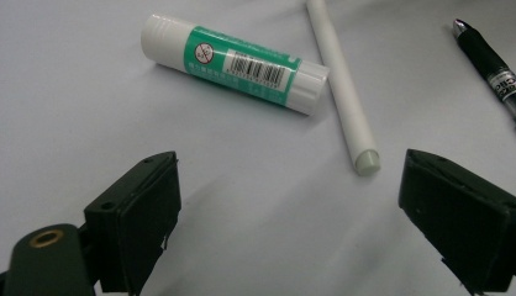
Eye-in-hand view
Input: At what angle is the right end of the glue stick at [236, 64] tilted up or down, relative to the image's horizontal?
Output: 20° down.
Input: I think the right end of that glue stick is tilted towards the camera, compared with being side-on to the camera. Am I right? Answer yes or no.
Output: Yes.
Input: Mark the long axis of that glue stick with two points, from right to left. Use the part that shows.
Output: [320, 95] and [142, 31]
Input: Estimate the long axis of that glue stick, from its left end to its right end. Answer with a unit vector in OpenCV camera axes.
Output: x=0.92, y=0.37, z=-0.13
